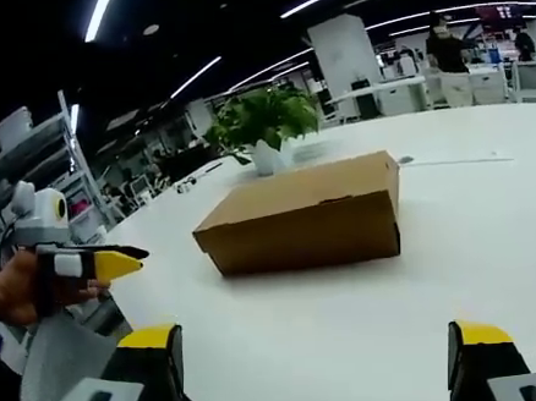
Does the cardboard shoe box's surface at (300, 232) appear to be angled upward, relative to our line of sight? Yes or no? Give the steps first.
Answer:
Normal (right, down, forward): [-0.36, 0.49, -0.79]
Result: no
